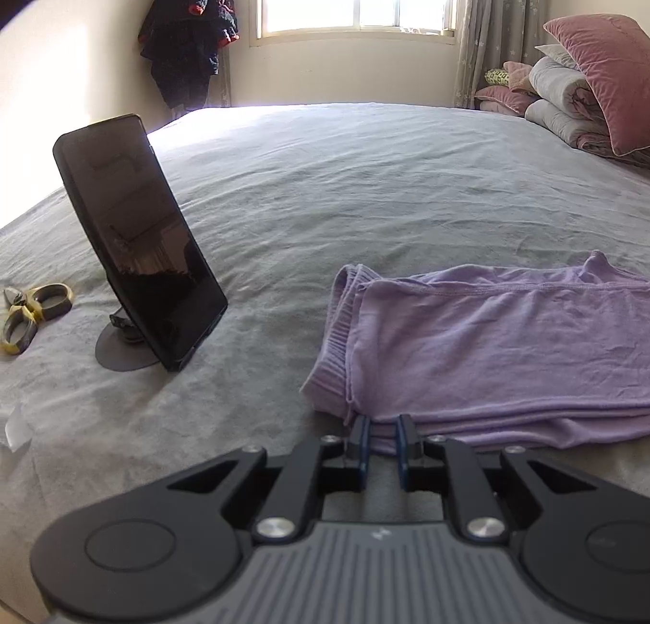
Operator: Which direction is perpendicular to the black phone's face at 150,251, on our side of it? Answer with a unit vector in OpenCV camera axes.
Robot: (0.88, -0.19, -0.45)
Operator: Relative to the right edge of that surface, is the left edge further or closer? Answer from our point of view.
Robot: Closer
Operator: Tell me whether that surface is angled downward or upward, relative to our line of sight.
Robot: Up
